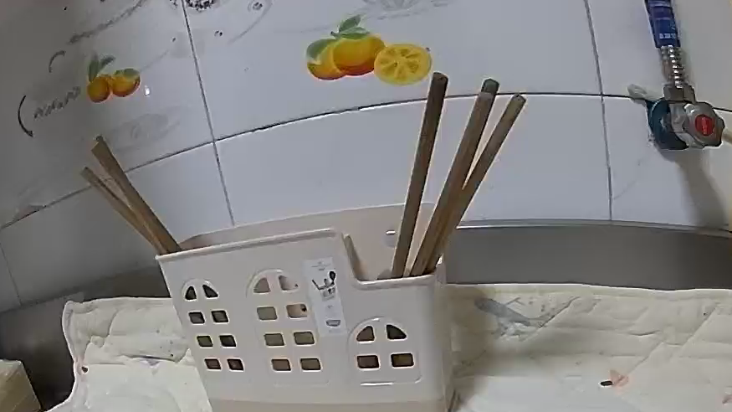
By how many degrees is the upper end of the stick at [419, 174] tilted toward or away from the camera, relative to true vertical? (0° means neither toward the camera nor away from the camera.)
toward by 26 degrees
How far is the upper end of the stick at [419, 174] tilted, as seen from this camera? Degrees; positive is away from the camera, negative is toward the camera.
-30
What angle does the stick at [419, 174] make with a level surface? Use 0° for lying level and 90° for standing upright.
59 degrees
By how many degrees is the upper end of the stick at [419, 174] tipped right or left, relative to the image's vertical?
right by 12 degrees
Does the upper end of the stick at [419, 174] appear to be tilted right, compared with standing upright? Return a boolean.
true
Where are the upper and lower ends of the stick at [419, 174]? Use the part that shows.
[440, 73] and [397, 277]
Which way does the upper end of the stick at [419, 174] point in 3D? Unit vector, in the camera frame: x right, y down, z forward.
(0.12, -0.83, -0.55)
